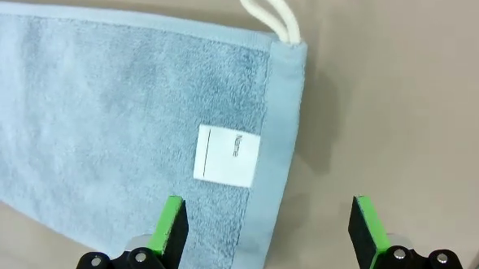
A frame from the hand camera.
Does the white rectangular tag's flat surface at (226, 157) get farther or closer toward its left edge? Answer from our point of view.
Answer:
Farther
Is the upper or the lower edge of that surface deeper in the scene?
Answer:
The lower edge
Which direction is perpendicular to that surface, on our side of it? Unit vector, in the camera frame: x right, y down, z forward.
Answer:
[-0.15, 0.30, -0.94]
